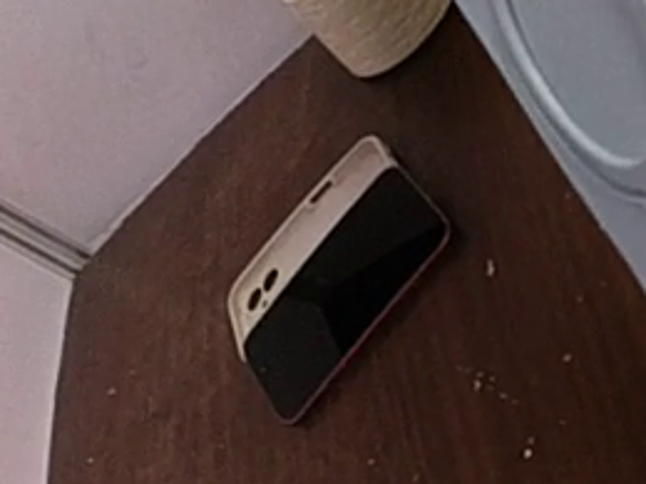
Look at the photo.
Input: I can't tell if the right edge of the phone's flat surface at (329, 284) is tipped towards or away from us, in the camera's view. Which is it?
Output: towards
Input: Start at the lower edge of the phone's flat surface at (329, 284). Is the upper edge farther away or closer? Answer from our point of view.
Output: farther away
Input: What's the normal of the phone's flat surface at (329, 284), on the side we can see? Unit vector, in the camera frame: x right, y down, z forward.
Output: x=-0.74, y=-0.46, z=-0.50
